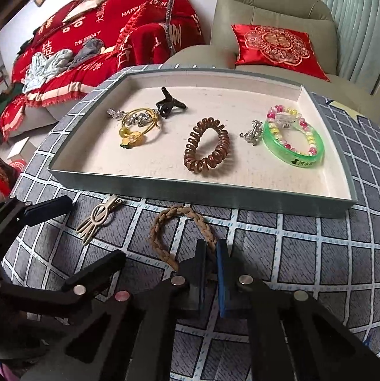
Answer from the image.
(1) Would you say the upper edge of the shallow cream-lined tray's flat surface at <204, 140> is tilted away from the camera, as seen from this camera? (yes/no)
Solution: Yes
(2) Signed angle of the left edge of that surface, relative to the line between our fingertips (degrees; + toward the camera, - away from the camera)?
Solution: 1
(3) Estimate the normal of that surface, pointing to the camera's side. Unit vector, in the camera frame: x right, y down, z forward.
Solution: (-0.08, -0.52, -0.85)
